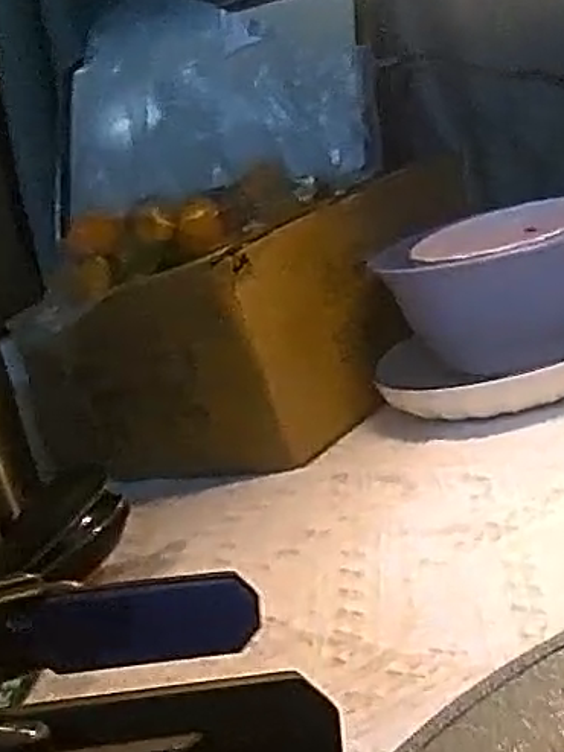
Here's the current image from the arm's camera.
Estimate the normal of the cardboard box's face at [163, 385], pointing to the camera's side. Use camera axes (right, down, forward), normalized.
x=-0.60, y=0.47, z=-0.64
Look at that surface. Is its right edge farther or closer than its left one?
Closer
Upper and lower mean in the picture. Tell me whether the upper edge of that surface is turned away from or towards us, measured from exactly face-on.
Towards
